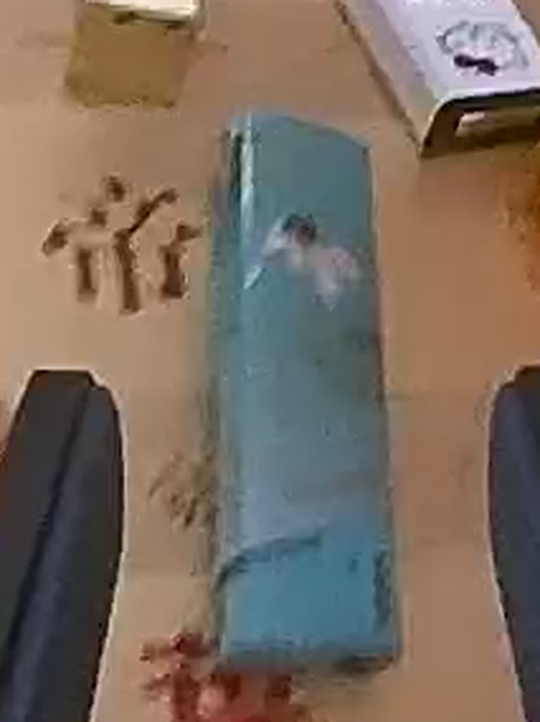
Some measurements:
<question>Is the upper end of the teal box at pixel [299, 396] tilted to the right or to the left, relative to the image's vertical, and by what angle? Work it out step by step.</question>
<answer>Ends: upper [281, 113]; lower [318, 677]
Result: 4 deg left</answer>
